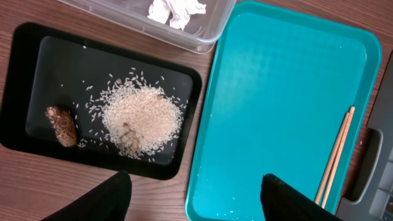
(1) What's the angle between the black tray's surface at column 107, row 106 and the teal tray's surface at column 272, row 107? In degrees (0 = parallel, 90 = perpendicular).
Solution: 0°
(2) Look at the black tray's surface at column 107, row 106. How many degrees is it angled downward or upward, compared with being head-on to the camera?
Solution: down by 7°
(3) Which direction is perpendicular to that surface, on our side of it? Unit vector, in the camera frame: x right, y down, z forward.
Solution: [0.11, 0.13, -0.99]
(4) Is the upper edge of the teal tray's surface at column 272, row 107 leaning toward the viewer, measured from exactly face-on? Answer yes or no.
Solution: yes
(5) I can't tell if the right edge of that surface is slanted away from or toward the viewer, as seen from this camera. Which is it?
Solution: away
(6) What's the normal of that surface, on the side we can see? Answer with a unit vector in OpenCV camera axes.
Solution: [0.11, 0.14, -0.98]
